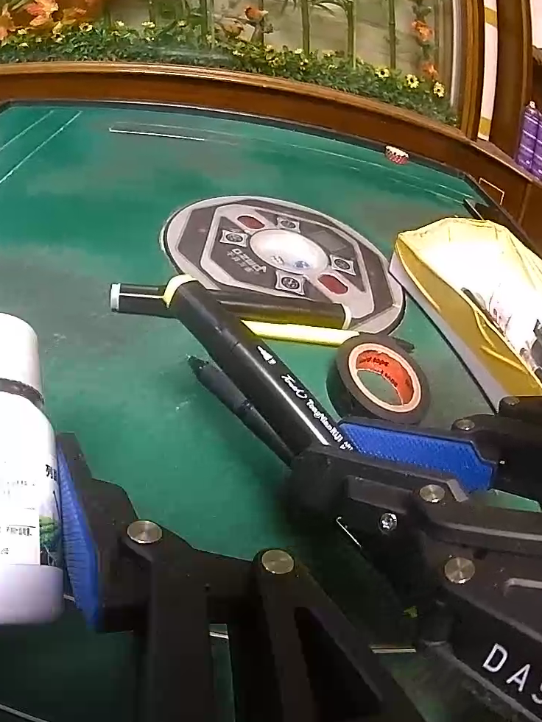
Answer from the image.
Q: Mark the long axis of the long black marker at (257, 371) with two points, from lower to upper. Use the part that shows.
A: (340, 465) and (167, 283)
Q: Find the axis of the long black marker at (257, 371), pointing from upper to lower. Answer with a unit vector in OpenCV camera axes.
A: x=0.70, y=0.65, z=-0.29
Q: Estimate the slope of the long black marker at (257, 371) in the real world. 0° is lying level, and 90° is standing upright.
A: 5°
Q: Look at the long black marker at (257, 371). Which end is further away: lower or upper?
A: upper
